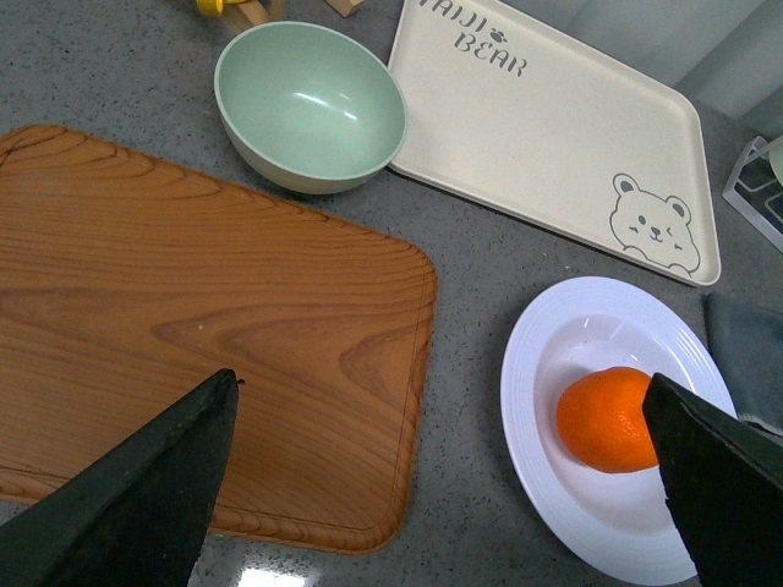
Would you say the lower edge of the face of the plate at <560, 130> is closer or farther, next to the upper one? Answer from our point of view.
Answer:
closer
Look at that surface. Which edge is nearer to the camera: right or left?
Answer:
left
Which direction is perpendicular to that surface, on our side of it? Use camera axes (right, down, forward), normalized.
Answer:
(0.36, -0.39, -0.85)
